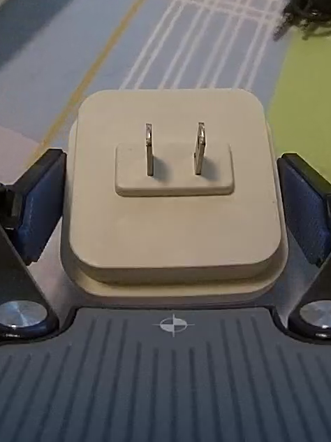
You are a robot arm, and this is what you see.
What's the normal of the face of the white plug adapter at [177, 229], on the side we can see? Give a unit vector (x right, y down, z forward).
[0.00, -0.40, -0.92]

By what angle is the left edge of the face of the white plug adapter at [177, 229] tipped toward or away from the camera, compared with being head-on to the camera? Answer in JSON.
{"direction": "toward", "degrees": 1}

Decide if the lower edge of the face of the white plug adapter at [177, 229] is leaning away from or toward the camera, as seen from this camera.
Toward.

